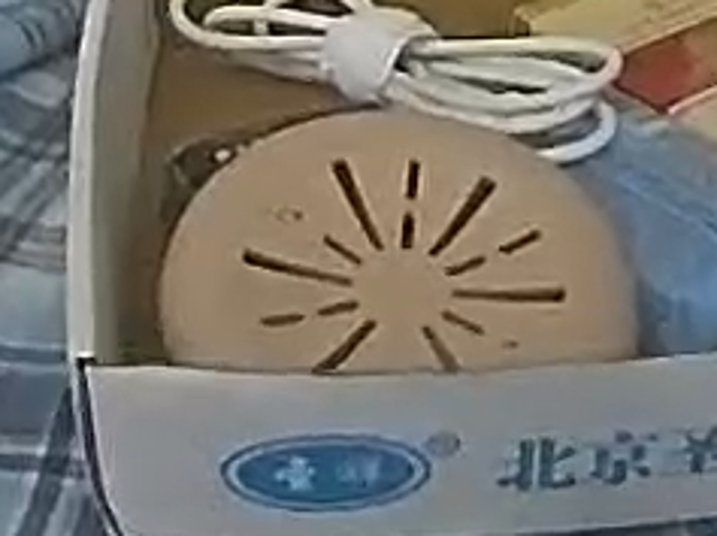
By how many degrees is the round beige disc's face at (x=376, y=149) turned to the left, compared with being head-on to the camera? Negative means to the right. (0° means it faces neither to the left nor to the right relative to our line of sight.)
-5
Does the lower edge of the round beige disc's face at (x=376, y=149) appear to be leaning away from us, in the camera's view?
Nope.
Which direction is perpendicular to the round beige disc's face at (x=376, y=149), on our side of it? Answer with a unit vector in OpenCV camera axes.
[0.06, -0.54, -0.84]
